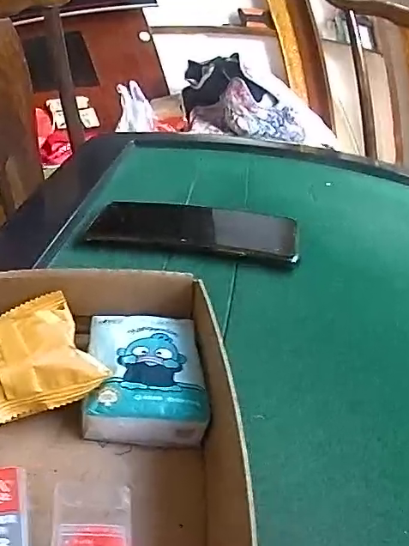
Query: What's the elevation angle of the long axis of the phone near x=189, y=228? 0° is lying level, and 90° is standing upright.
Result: 1 degree
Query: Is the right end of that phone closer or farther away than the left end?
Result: closer
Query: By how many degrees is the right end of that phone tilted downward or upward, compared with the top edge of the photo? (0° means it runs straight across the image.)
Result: 7 degrees down
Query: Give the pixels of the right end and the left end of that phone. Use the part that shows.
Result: x=298, y=246 and x=79, y=221
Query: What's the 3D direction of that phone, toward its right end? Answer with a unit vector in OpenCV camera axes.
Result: [0.98, 0.08, -0.20]
